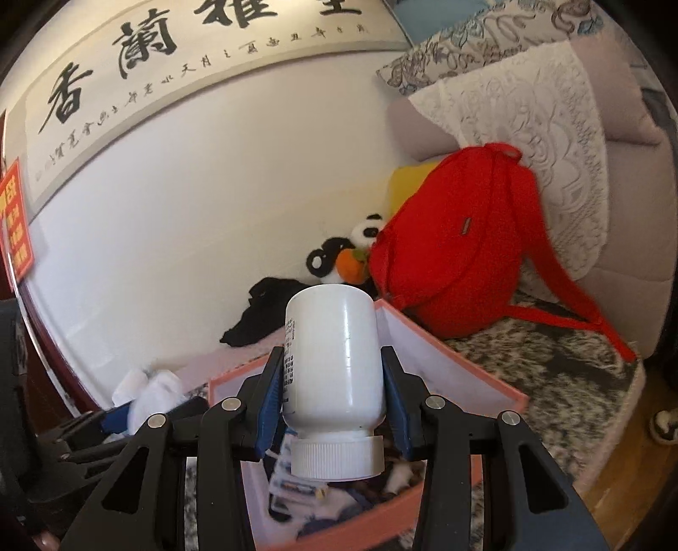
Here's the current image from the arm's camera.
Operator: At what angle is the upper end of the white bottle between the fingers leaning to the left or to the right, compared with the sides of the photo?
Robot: 0°
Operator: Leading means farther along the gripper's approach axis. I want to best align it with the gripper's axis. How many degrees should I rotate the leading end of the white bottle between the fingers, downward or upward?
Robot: Turn it downward by 42°
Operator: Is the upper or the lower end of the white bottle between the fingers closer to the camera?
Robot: The lower end
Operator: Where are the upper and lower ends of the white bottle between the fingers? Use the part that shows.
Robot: (333, 284) and (332, 481)
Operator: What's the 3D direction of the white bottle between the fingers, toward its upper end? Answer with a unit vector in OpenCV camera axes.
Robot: [-0.01, -0.81, 0.59]
